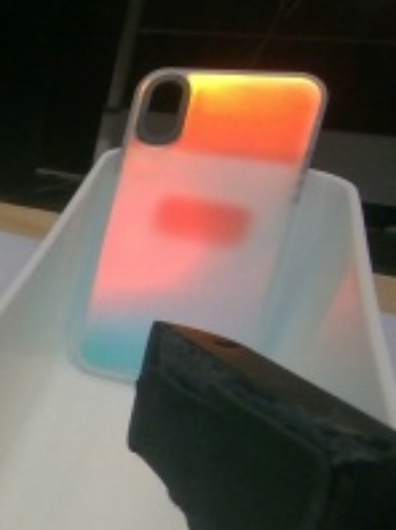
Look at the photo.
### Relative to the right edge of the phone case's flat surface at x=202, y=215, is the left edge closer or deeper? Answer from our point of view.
Closer.

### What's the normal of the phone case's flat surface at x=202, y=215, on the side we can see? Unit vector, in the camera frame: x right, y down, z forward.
[0.20, -0.01, -0.98]

